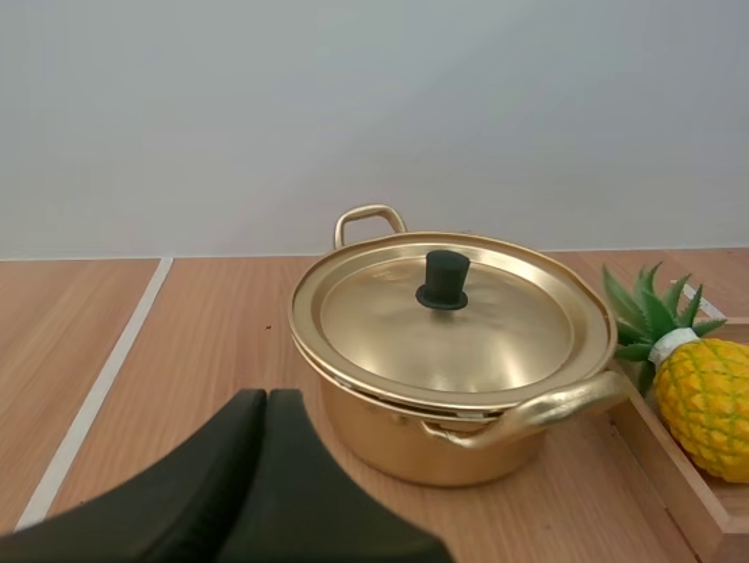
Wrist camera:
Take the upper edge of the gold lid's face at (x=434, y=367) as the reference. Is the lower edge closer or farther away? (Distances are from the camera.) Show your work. Normal (right, down, forward): (-0.01, -0.86, -0.51)
Result: Closer
